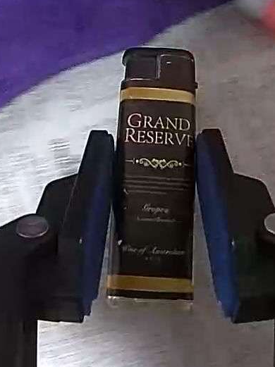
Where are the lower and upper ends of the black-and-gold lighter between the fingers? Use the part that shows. (151, 300) and (159, 47)
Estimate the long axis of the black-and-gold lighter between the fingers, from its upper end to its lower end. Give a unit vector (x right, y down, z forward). x=-0.05, y=0.98, z=-0.22
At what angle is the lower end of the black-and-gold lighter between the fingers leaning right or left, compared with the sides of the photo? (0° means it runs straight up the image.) 2° left
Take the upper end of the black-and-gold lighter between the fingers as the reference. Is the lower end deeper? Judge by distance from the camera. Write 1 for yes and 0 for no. 0
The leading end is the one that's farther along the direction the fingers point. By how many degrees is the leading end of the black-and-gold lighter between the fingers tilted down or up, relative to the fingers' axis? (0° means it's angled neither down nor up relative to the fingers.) 42° up
